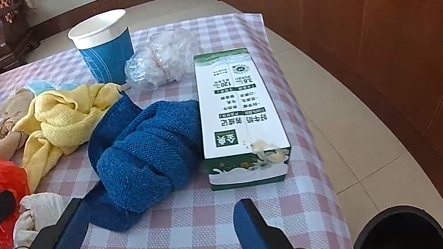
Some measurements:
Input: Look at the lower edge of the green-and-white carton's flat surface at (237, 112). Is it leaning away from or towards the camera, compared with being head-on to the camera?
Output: towards
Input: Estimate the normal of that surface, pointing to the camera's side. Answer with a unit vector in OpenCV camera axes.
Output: [-0.09, -0.71, -0.70]
